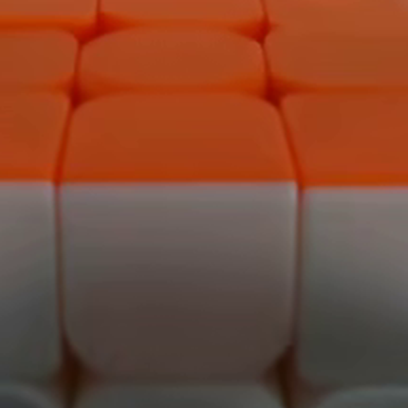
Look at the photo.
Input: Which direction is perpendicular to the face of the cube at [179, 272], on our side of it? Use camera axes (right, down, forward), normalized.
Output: x=0.07, y=0.47, z=-0.88
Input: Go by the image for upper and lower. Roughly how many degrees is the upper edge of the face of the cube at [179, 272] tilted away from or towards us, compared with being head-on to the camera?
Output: towards by 31 degrees
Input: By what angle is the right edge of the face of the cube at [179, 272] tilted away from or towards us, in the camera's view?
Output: away by 3 degrees
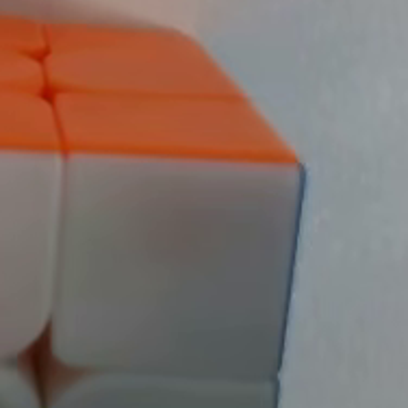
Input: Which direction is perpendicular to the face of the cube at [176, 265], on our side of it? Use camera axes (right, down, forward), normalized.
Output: x=0.20, y=0.25, z=-0.95
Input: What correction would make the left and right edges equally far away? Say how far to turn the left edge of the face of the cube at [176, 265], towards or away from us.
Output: turn it away from us by 11 degrees
